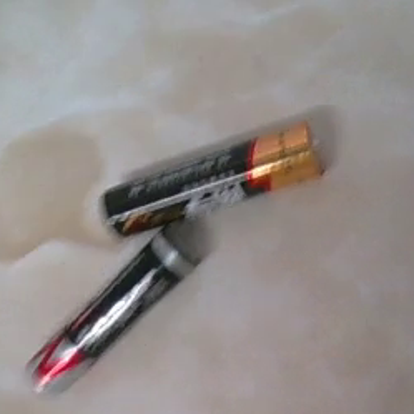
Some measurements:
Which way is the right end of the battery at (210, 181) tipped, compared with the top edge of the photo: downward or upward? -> Up.
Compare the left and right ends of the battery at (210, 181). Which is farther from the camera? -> Left.
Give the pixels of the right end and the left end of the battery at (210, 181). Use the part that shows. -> (317, 146) and (103, 216)
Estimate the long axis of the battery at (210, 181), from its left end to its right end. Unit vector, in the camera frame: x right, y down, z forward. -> x=0.91, y=-0.29, z=-0.31
